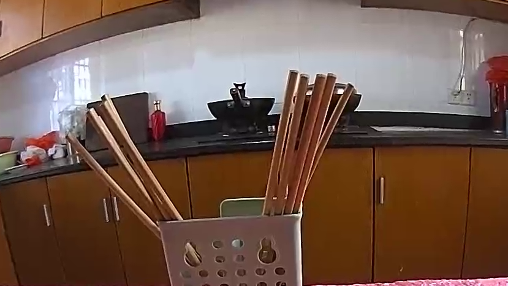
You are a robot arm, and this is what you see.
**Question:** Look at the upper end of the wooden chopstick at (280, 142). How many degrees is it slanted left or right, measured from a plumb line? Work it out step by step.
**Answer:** Ends: upper (294, 70); lower (267, 214)
Axis, lower to upper (right, down, forward): (0.12, -0.89, -0.44)
Up: (-0.06, -1.00, -0.06)
Result: 12° right

